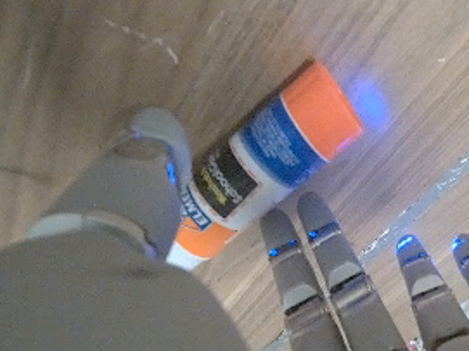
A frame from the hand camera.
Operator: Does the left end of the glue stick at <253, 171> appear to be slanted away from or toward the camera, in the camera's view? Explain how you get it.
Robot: Ends: left <163, 257>; right <340, 89>
Axis, right to left (right, down, forward): (-0.69, 0.64, 0.36)
Result: away
